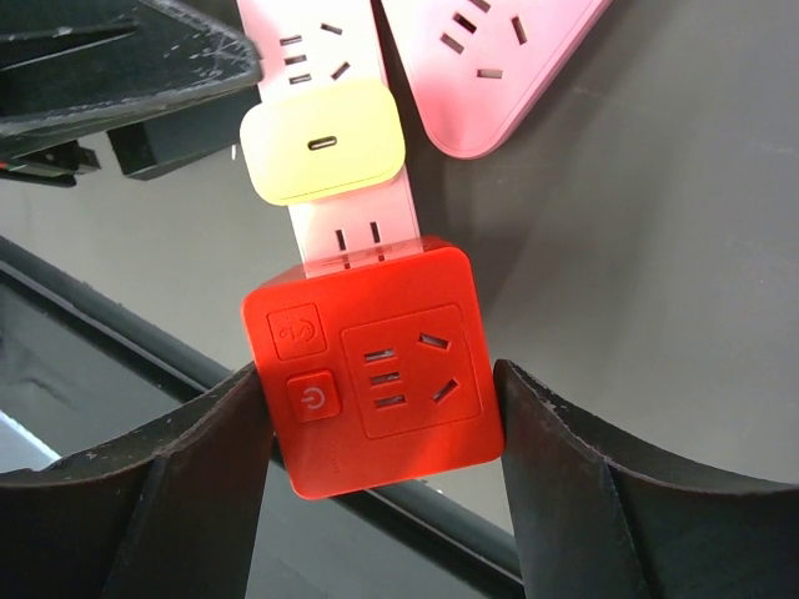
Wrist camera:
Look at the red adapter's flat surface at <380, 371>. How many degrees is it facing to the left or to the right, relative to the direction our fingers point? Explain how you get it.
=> Normal (right, down, forward): x=-0.02, y=0.11, z=-0.99
Fingers: x=0.00, y=-0.76, z=0.65
Result: 3 deg to the left
